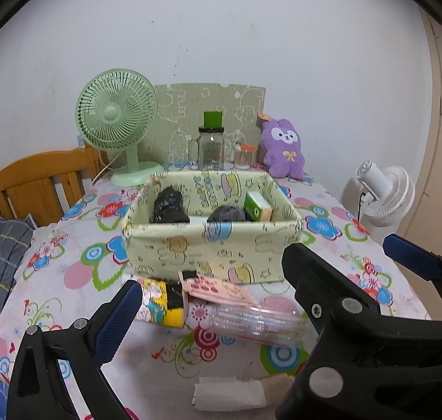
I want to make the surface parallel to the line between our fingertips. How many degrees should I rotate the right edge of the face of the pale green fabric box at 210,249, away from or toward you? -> Turn it toward me by 6 deg.
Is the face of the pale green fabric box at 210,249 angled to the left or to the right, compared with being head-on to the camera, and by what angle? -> Right by 5 deg.
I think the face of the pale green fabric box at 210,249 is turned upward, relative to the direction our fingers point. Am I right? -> No.
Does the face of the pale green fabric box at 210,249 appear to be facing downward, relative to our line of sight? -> Yes.
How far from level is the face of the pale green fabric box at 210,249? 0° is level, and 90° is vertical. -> 89 deg.
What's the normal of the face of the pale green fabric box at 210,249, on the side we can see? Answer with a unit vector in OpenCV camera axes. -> [0.11, 0.53, -0.84]
